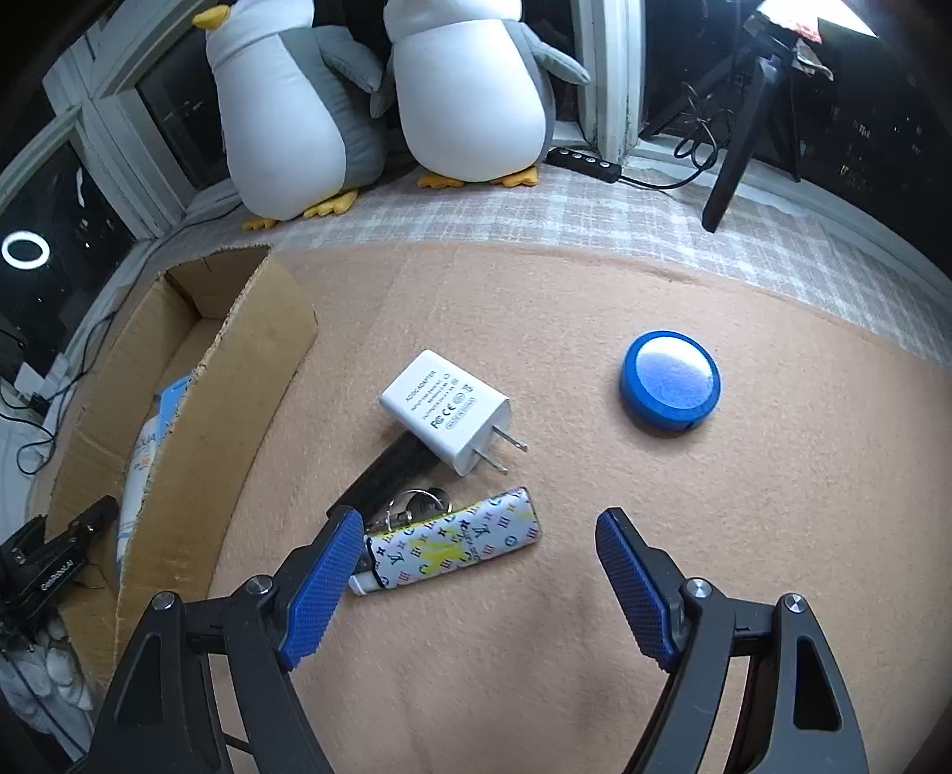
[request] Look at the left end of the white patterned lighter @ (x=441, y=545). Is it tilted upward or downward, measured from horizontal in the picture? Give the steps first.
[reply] Ends: left (x=346, y=577); right (x=535, y=509)
Result: Down.
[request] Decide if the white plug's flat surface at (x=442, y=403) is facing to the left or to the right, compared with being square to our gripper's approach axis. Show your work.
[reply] Normal (right, down, forward): x=-0.17, y=-0.51, z=-0.84
Fingers: x=0.00, y=-0.19, z=0.98
Result: Left.
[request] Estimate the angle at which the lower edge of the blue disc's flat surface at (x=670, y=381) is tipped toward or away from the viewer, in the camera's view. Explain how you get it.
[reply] Normal (right, down, forward): x=-0.16, y=-0.48, z=-0.86
Result: Toward by 31°.
